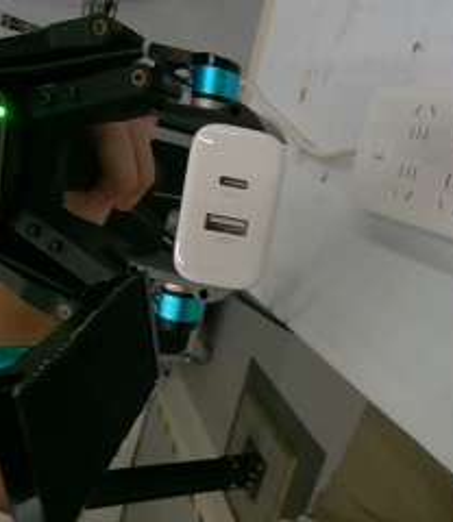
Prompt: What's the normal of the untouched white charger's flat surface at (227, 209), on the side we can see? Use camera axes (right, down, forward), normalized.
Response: [-0.10, 0.17, -0.98]

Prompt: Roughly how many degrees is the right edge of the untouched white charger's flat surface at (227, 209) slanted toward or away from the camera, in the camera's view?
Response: Toward the camera by 6 degrees

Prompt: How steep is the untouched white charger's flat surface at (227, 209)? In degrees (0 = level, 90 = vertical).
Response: 64 degrees

